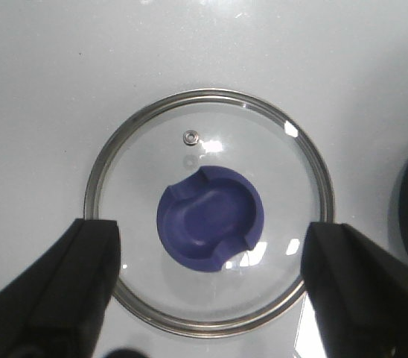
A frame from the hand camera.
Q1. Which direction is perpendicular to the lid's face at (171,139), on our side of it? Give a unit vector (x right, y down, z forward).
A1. (-0.01, 0.01, -1.00)

